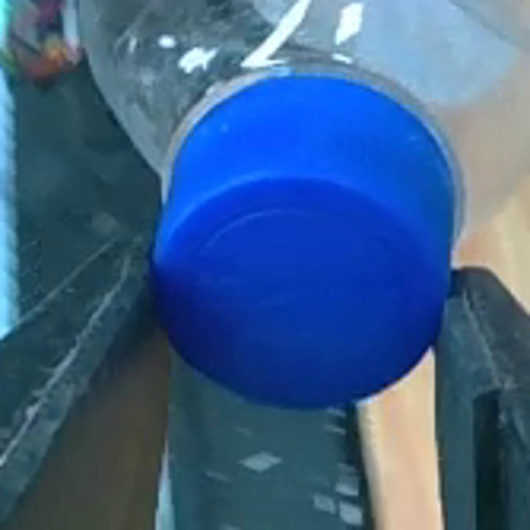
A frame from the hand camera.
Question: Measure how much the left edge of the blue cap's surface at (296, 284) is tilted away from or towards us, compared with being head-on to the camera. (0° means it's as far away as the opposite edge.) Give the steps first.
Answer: Normal (right, down, forward): [-0.12, 0.47, -0.88]
Result: Away by 6°

